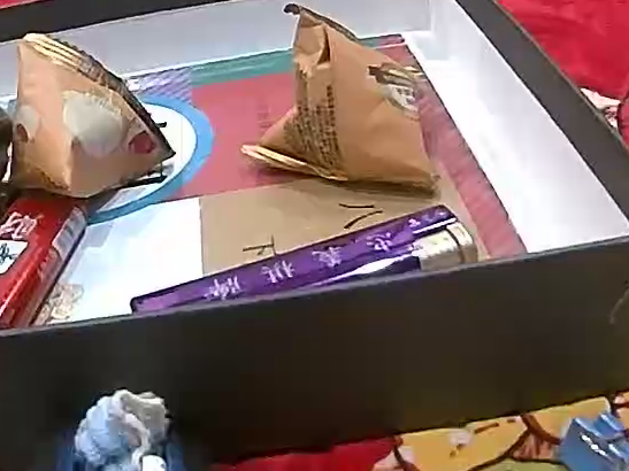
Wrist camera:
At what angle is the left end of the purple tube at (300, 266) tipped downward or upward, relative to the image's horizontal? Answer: Down by 15°
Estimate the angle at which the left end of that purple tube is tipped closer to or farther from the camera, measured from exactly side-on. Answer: Closer by 11°
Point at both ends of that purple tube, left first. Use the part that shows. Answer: (131, 310) and (467, 220)
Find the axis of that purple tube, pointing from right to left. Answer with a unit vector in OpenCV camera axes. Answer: x=-0.95, y=0.25, z=-0.21
